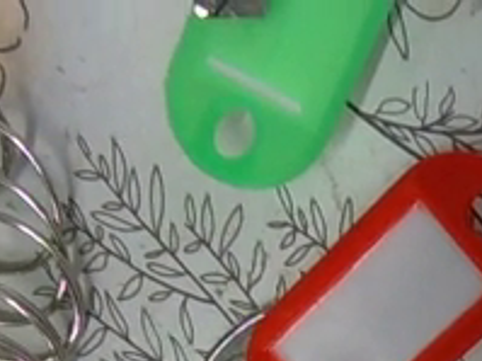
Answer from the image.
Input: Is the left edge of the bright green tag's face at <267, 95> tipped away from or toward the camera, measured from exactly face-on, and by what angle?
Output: Away by 24°.
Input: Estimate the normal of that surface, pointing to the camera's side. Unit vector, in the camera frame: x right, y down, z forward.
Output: (-0.43, -0.04, -0.90)
